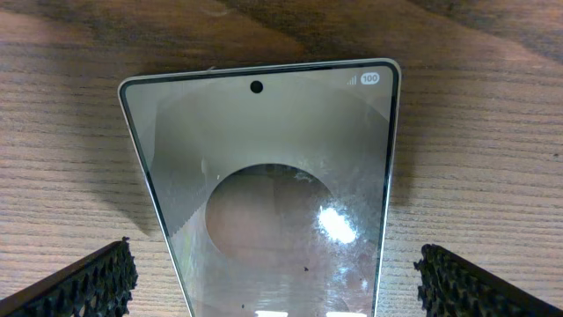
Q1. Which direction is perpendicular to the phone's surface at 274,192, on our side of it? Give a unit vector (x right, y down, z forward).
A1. [0.02, 0.41, -0.91]

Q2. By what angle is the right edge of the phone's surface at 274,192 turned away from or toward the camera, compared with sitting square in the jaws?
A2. 2° away.

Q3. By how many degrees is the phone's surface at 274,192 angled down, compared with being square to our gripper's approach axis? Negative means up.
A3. -2

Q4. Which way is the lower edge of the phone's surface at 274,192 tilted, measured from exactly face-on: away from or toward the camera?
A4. Away.

